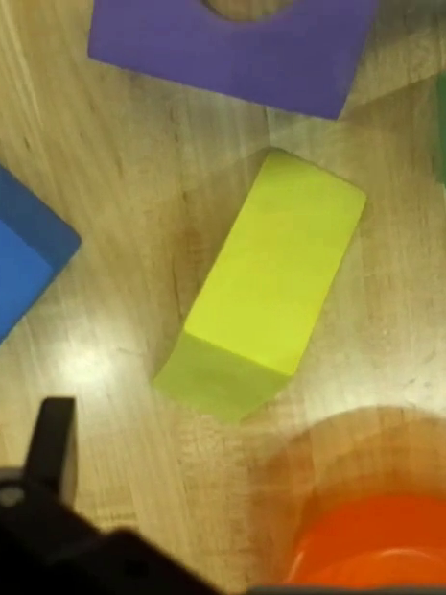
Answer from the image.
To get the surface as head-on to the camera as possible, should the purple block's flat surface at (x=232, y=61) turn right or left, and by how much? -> turn it 6 deg right
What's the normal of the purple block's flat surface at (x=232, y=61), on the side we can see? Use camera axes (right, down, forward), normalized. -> [-0.12, 0.31, -0.94]
